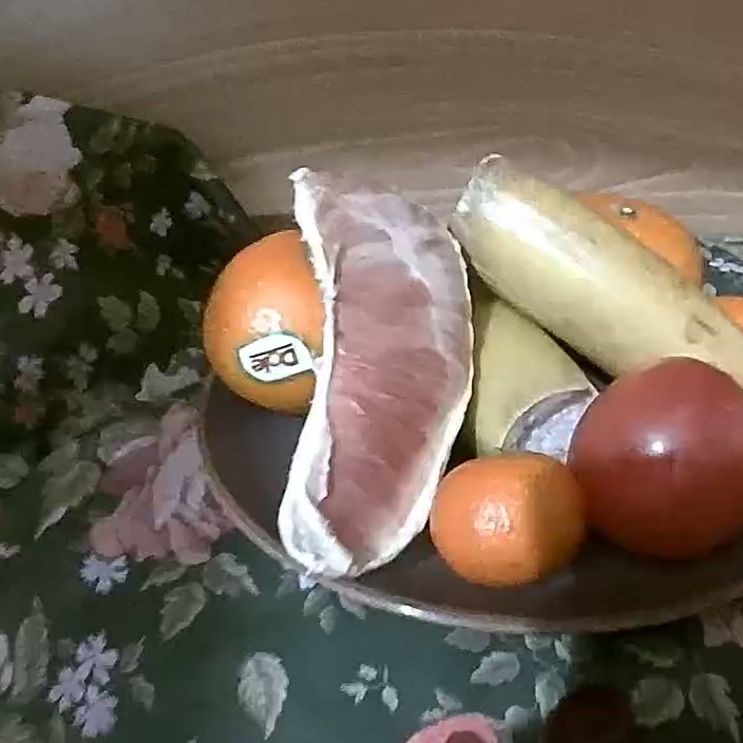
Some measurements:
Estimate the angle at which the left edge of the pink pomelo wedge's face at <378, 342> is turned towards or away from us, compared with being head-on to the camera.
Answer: towards us by 25°
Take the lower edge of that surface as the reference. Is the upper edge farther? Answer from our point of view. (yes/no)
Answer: yes
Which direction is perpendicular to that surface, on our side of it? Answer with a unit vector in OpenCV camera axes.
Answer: (0.37, -0.44, -0.82)
